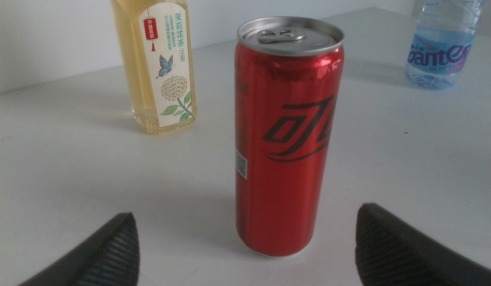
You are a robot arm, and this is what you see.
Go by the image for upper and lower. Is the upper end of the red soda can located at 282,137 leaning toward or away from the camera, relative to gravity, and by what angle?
toward by 3 deg
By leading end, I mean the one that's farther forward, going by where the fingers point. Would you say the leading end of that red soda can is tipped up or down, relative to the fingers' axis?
down
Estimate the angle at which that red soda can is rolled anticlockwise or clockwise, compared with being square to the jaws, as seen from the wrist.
0 deg
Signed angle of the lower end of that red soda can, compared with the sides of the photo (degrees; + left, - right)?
3
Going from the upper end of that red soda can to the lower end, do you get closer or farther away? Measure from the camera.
farther away
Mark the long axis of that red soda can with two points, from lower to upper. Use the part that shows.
275,256 and 290,17
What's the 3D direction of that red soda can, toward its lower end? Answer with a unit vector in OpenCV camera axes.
x=0.01, y=0.80, z=0.60
